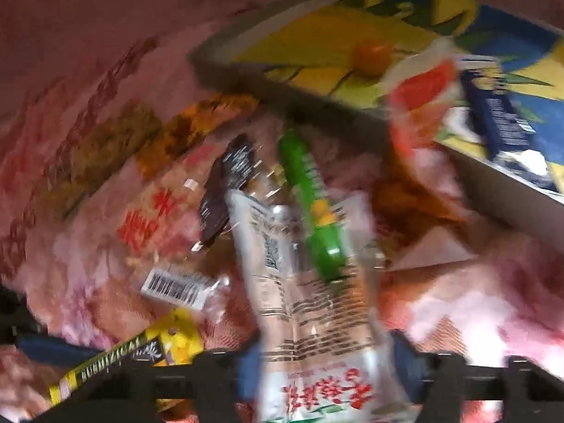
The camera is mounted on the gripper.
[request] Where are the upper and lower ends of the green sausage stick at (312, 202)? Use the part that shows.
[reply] (284, 128) and (340, 277)
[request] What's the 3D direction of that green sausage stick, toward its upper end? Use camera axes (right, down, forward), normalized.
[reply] x=-0.21, y=-0.72, z=0.66
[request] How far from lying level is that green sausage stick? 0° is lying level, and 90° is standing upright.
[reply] 6 degrees.
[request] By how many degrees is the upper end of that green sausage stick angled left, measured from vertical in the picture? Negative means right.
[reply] 20
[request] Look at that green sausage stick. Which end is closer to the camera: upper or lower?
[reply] Lower.
